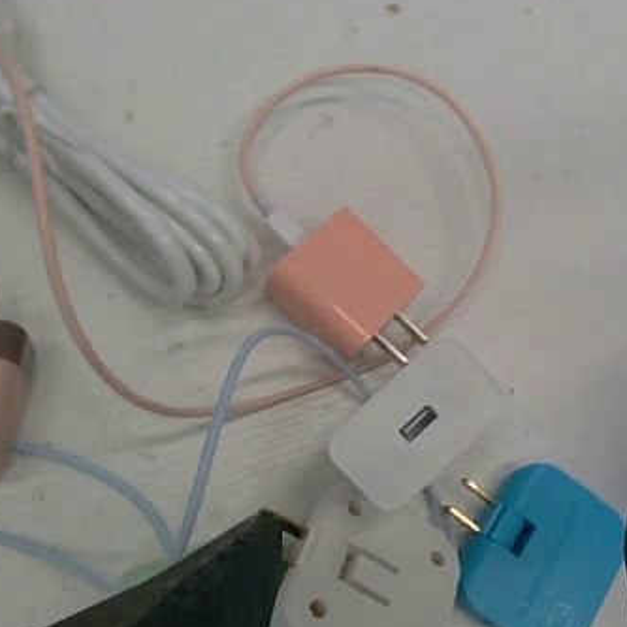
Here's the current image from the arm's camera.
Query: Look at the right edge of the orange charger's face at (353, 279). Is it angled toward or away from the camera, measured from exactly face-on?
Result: Away
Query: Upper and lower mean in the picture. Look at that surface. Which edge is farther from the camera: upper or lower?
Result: Upper
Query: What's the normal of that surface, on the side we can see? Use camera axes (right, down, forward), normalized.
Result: (0.17, -0.33, -0.93)
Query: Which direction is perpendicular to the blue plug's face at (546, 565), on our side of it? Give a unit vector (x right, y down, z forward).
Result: (0.15, -0.34, -0.93)
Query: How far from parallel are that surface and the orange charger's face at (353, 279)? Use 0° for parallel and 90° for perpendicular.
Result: 1°
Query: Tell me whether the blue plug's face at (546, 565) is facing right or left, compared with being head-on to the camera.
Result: Right
